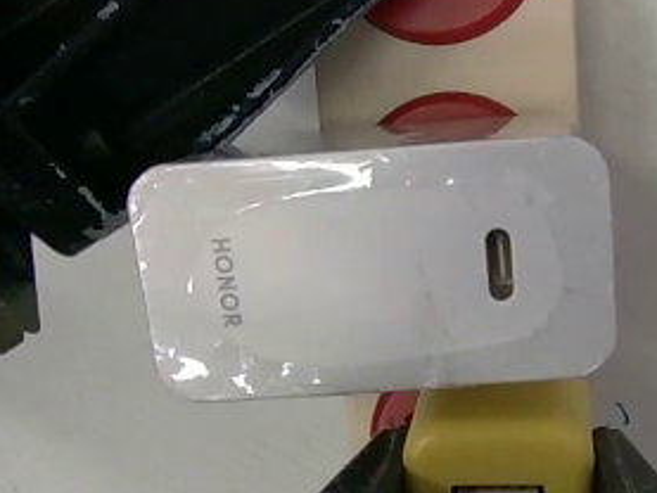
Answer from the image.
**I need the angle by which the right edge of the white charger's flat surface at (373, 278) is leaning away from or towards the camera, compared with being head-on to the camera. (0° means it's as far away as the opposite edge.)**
Towards the camera by 9°.

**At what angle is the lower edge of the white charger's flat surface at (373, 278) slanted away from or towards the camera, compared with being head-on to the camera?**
Away from the camera by 11°.

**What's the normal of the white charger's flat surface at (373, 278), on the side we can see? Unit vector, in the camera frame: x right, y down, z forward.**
(-0.20, 0.15, -0.97)

